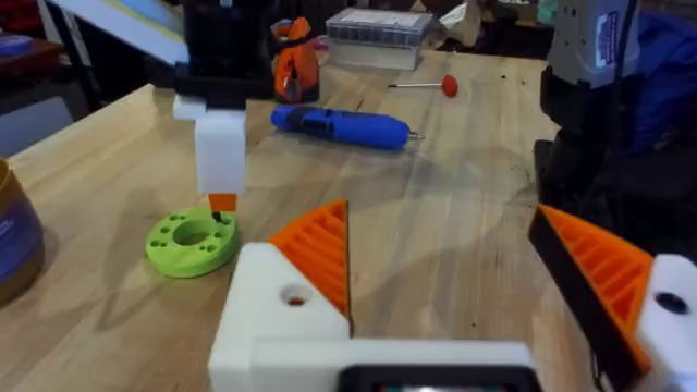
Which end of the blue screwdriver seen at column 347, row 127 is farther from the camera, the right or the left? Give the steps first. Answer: Ends: right column 422, row 140; left column 271, row 113
Axis, left to right (right, down, forward): [0.93, 0.22, -0.31]
Result: left
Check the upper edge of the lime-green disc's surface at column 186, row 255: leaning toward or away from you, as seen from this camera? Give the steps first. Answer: Normal (right, down, forward): [-0.01, -0.79, -0.61]
Result: away
